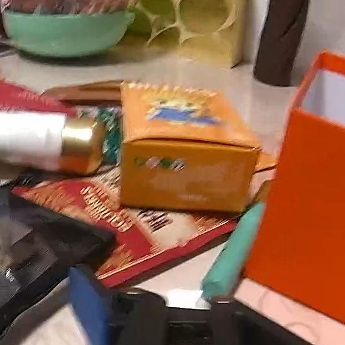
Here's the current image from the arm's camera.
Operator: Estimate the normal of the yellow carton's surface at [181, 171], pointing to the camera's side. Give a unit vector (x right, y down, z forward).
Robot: [0.08, 0.48, -0.87]
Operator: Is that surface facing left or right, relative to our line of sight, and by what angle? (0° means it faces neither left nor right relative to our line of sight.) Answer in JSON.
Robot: {"direction": "right", "degrees": 6}
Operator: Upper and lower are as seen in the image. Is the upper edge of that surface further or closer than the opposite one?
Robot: closer
